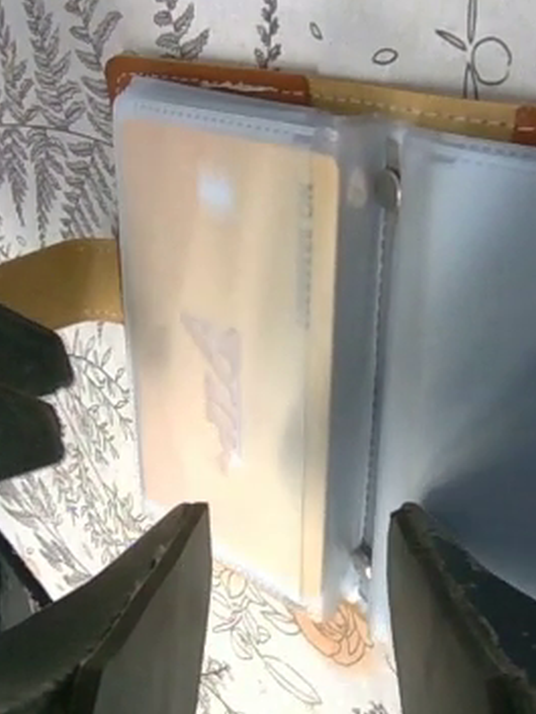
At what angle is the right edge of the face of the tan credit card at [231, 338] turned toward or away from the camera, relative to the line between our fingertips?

44° toward

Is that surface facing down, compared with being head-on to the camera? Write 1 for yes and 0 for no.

1

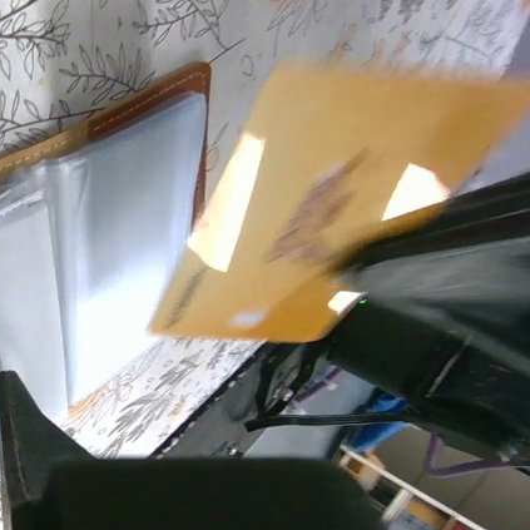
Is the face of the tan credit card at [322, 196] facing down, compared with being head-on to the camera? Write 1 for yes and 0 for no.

1

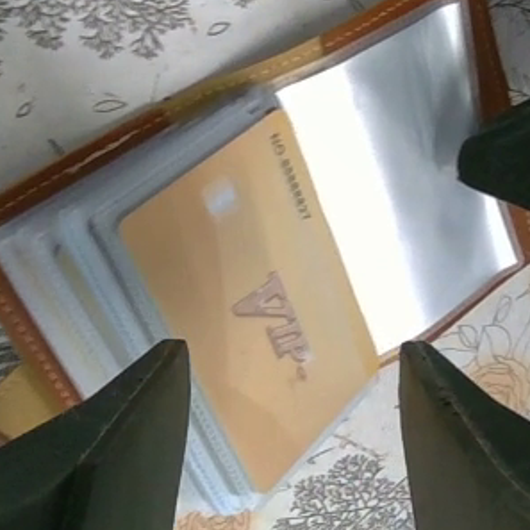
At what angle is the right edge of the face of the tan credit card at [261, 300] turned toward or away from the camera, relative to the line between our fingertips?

40° away

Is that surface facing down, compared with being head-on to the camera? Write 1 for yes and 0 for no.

1

